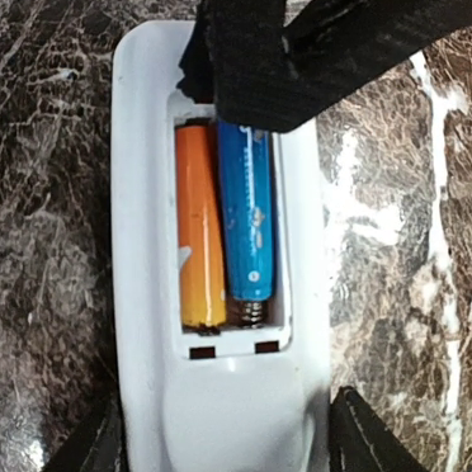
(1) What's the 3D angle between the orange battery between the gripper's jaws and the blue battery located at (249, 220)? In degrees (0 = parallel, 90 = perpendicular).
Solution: 7°
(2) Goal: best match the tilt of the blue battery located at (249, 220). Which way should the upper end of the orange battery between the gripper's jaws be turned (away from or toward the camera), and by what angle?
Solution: turn it toward the camera by 7°
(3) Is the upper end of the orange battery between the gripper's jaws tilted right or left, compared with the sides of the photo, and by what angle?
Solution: left by 3°
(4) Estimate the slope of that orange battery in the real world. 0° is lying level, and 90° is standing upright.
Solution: 1°
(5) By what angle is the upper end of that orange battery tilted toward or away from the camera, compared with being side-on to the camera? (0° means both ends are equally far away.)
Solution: away from the camera by 5°
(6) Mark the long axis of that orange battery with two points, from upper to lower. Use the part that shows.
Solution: (194, 126) and (205, 327)
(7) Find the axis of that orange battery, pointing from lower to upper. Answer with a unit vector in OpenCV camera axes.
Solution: [-0.07, -1.00, 0.06]
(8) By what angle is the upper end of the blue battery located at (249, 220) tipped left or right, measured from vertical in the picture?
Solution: left by 3°
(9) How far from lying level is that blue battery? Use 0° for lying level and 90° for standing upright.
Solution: 7°
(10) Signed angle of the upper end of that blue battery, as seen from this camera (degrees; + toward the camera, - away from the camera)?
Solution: 1
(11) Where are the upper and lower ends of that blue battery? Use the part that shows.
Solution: (242, 119) and (254, 321)
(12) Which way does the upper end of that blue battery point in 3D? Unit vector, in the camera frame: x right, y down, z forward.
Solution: [-0.06, -1.00, -0.05]
